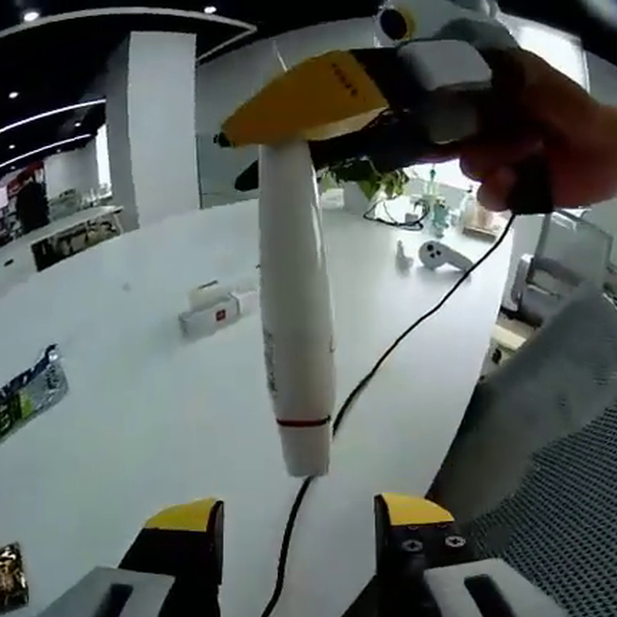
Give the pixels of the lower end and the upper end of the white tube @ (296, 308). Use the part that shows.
(308, 476) and (282, 143)
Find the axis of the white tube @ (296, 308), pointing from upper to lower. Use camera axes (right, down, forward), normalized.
x=0.06, y=0.97, z=0.23
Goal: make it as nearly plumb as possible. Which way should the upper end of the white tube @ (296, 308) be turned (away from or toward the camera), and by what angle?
turn it toward the camera by 16°
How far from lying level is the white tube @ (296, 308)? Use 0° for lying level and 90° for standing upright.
74°
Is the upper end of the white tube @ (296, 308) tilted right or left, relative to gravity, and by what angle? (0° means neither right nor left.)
left by 5°
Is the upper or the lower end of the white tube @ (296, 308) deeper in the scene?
the lower end
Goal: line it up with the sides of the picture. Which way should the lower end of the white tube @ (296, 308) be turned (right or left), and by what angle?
turn it left by 4°
